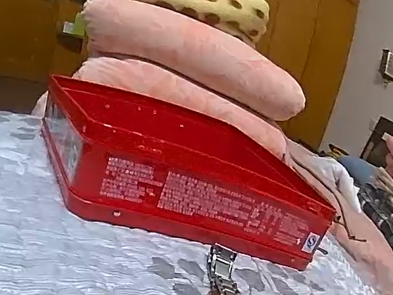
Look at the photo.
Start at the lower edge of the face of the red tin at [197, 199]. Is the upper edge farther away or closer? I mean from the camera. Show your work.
Normal (right, down, forward): [0.40, 0.33, -0.86]
Result: Closer
